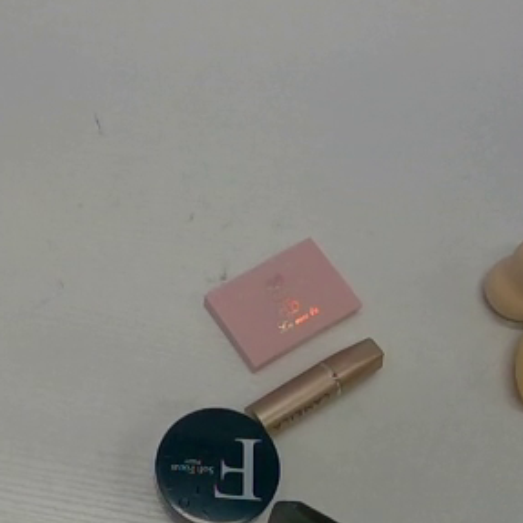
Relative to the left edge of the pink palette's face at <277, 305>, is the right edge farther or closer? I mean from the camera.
farther

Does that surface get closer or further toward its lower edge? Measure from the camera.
closer

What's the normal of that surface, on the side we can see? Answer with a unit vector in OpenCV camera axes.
[0.17, -0.48, -0.86]

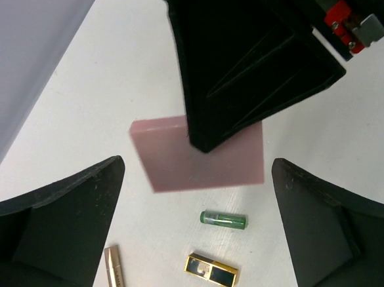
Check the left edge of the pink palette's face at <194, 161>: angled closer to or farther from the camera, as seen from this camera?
farther

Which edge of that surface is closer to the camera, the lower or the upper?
upper

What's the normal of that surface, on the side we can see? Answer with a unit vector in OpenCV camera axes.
[-0.13, 0.62, -0.77]

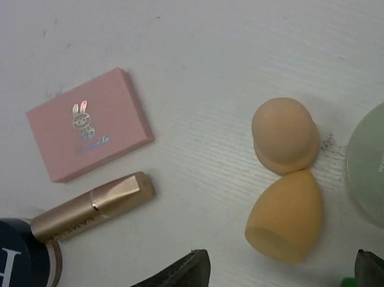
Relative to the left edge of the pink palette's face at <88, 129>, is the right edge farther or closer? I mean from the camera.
closer

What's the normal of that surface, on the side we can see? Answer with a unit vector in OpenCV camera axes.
[-0.36, -0.16, -0.92]

